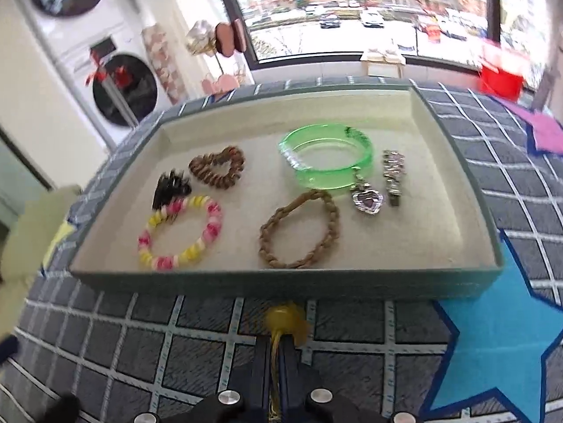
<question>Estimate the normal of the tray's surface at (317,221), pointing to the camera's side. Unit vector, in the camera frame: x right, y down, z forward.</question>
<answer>(-0.21, -0.67, -0.71)</answer>
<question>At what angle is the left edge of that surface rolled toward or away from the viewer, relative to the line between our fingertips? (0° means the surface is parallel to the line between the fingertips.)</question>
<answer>14° away</answer>
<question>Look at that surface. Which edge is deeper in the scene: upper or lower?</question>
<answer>upper</answer>
